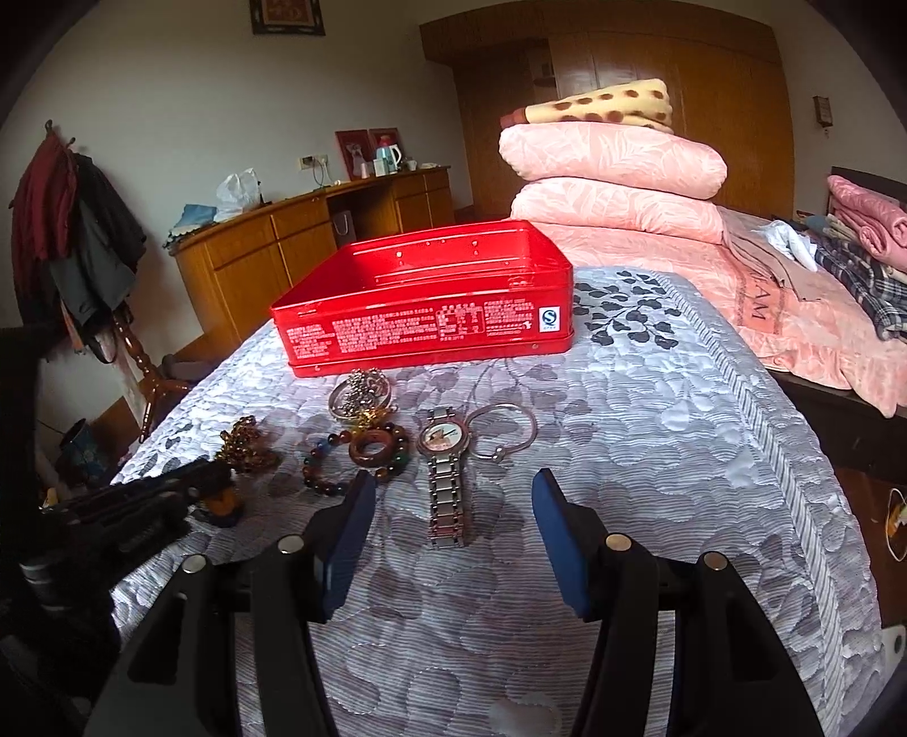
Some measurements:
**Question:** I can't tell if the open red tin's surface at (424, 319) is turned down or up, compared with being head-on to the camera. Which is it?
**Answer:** down

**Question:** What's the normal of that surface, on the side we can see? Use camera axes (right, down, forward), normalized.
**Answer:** [-0.04, 0.54, -0.84]

